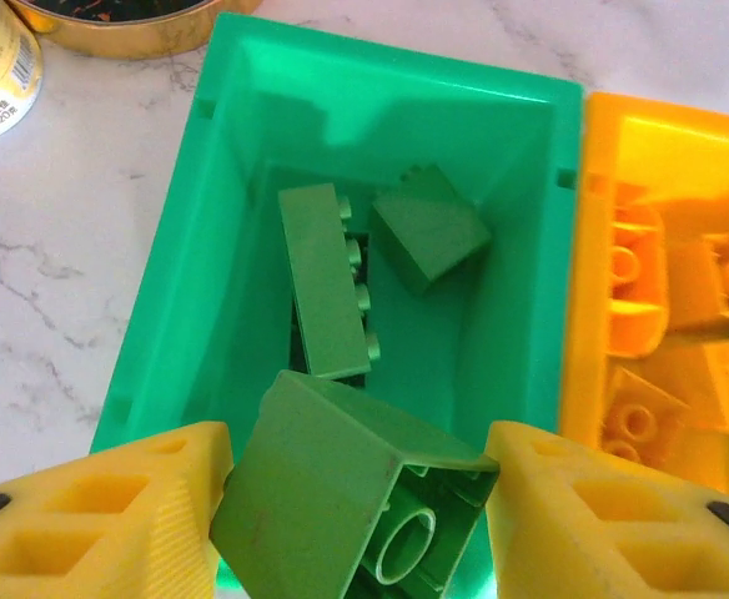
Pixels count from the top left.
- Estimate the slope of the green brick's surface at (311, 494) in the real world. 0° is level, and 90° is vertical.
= 37°.
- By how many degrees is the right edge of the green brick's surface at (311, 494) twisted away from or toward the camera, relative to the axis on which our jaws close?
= Toward the camera by 31°.
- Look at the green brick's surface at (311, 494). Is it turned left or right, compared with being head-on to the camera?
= Left.
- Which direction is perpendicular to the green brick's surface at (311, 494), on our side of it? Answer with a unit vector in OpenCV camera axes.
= [-0.50, -0.36, -0.79]
